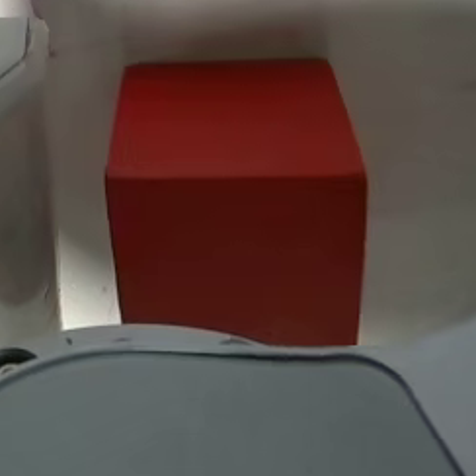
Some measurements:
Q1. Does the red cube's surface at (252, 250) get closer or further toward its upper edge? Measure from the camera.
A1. Closer

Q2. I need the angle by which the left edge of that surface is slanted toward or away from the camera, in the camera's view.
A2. Toward by 6°

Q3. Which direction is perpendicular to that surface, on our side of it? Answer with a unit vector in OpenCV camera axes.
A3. (0.08, 0.56, -0.82)

